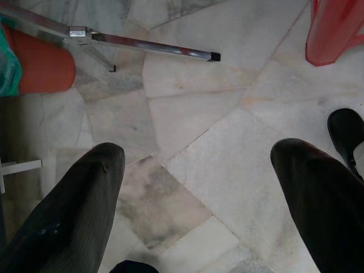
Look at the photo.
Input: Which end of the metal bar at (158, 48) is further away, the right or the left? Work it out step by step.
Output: Ends: right (220, 57); left (91, 37)
Axis, left to right (right, down, forward): x=0.87, y=-0.05, z=0.48
Result: the right end
